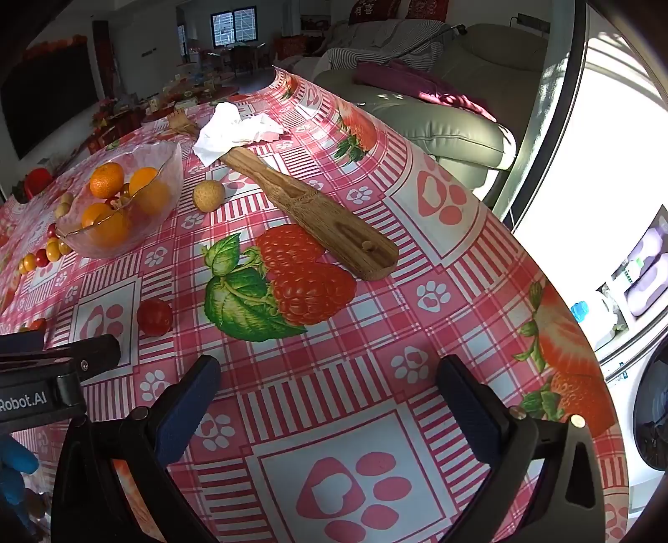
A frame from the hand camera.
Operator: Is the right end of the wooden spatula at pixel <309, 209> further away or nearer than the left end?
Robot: nearer
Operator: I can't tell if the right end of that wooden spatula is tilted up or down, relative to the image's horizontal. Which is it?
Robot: down
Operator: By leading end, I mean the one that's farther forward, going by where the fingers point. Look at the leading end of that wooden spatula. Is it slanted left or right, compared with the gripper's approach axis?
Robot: left
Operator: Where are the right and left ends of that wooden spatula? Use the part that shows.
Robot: <390, 273> and <226, 150>
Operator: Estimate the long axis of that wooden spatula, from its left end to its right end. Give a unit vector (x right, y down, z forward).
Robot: [0.66, 0.60, -0.45]
